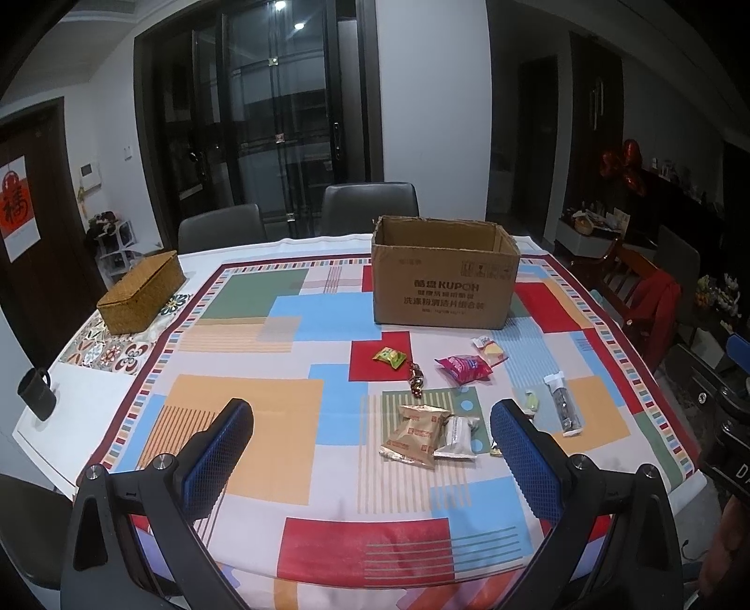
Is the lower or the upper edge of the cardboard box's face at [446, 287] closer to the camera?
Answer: Upper.
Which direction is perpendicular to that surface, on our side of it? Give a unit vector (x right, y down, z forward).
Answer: [-0.14, 0.59, -0.80]
